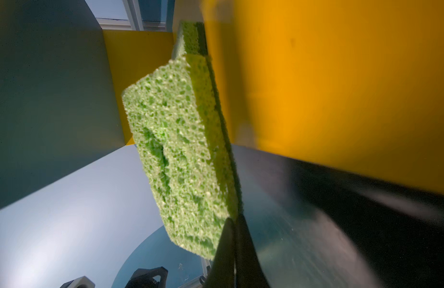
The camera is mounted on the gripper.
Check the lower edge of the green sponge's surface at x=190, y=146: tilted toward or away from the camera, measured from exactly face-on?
away
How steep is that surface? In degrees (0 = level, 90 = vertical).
32°
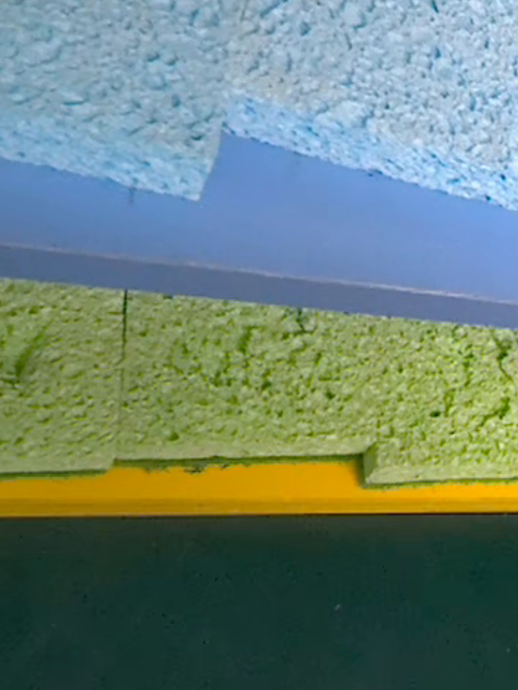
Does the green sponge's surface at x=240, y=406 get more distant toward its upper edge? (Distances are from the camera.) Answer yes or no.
yes
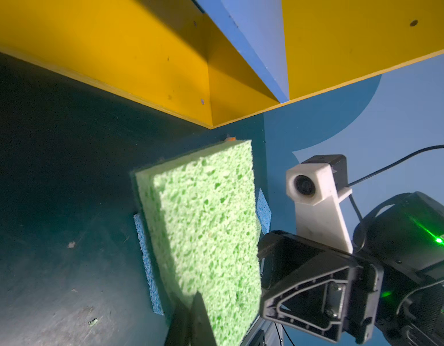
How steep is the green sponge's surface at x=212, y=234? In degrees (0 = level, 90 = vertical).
13°
